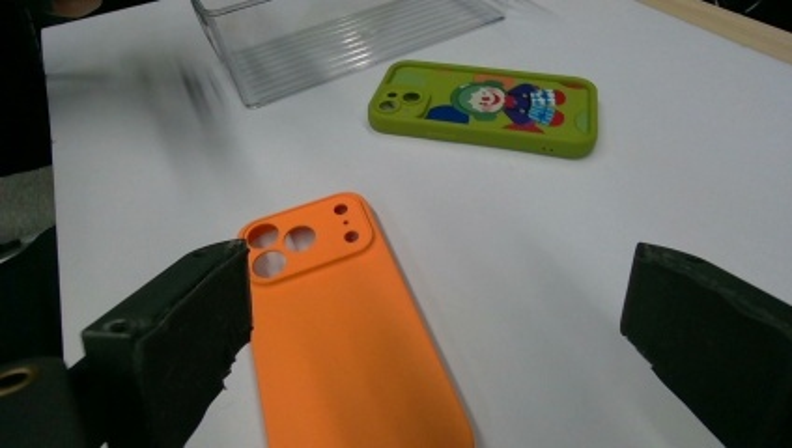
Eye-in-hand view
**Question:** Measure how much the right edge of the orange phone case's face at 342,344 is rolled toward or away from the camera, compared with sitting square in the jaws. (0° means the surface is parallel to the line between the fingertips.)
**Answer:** 4 deg toward

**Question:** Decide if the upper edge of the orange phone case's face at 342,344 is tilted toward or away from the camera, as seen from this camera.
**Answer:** away

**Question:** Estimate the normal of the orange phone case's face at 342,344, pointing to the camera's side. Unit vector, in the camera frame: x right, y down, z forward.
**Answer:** [-0.07, -0.59, -0.80]

